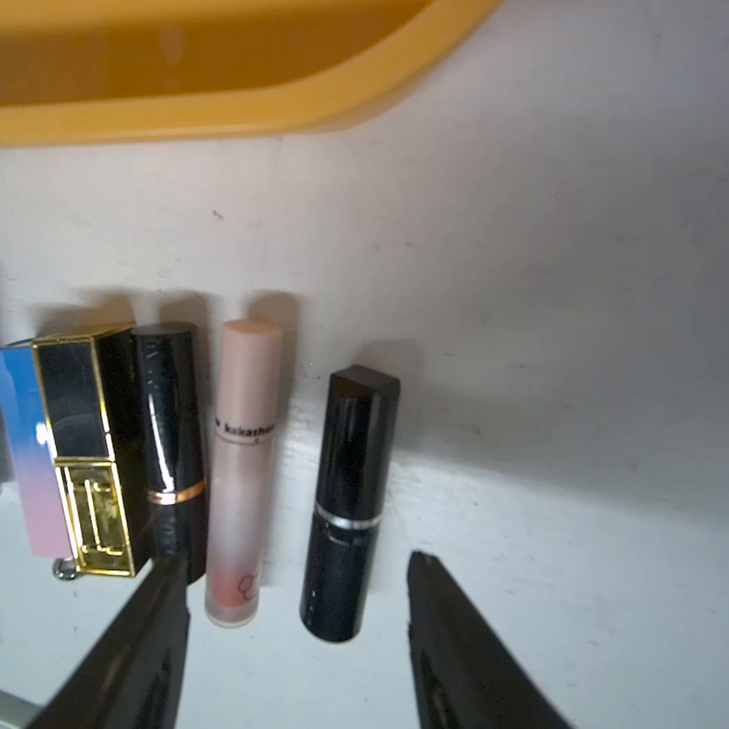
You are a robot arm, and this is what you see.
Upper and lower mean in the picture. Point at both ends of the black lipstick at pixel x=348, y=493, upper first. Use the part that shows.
x=365, y=367 and x=329, y=642
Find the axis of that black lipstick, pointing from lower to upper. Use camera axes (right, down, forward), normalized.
[0.14, -0.94, -0.31]
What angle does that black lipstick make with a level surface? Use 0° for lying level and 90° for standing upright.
2°
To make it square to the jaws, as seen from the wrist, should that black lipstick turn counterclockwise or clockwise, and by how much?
turn it CCW by 5°
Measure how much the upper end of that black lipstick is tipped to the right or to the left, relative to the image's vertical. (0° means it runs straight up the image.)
right by 8°
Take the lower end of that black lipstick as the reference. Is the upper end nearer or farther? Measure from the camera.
nearer
